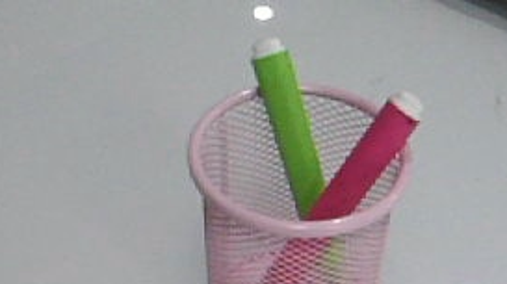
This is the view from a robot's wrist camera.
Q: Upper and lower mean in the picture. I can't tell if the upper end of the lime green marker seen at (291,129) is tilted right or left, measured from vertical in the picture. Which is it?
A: left
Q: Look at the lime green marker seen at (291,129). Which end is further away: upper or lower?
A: the lower end
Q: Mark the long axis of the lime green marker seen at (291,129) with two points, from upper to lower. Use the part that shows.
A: (263,39) and (317,213)
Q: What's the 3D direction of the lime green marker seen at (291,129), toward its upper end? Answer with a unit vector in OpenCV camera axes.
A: x=-0.31, y=-0.93, z=-0.19
